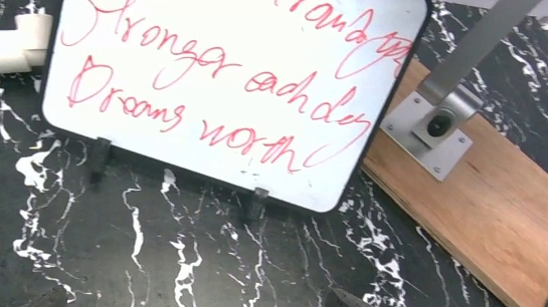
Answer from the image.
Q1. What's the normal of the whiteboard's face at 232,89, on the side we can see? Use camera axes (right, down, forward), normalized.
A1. x=0.18, y=0.19, z=-0.97

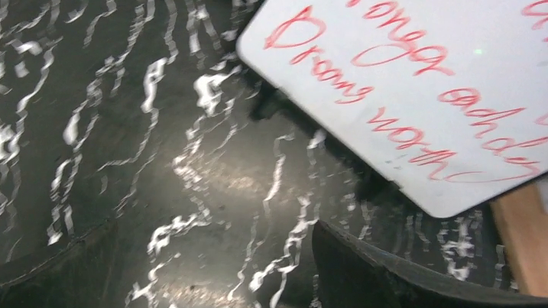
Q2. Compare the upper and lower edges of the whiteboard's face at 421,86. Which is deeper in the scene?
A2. The lower edge.

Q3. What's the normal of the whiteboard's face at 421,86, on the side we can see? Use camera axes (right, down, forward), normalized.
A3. x=-0.13, y=0.53, z=-0.83

